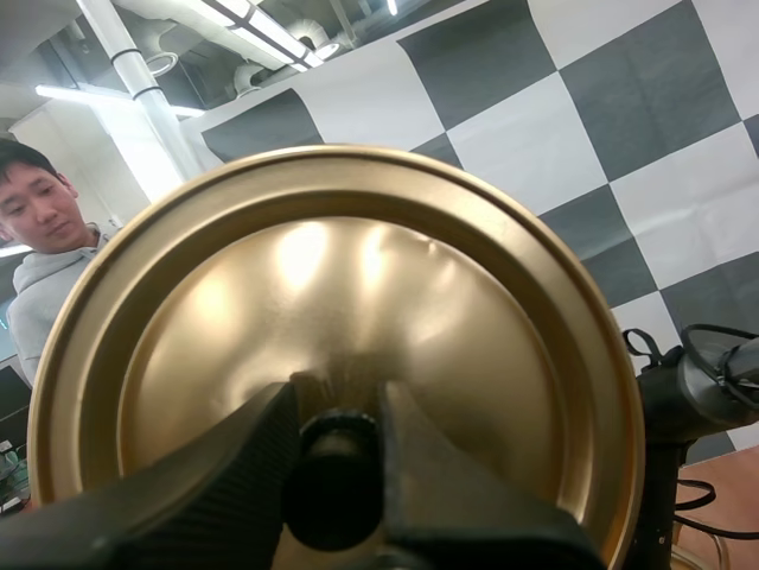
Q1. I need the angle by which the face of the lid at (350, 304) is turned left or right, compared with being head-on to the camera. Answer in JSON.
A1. {"direction": "none", "degrees": 0}

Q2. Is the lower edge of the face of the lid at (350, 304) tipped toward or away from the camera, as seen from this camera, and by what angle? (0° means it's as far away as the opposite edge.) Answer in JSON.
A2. {"direction": "toward", "degrees": 1}

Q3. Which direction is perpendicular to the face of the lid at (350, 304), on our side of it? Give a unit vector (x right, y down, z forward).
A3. x=0.06, y=-0.07, z=-1.00

